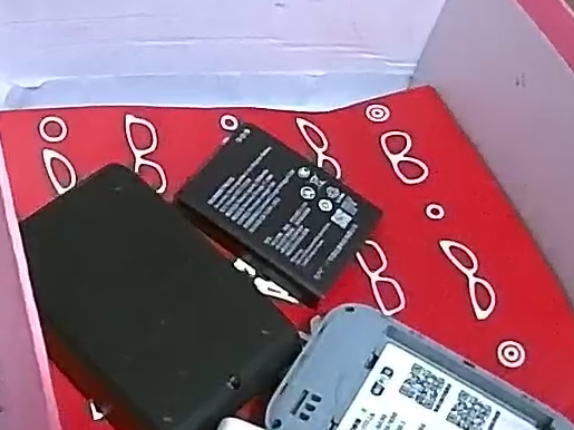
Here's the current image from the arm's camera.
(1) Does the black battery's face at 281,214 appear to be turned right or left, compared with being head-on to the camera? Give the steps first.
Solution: Normal (right, down, forward): [0.22, -0.56, -0.80]
Result: Right.
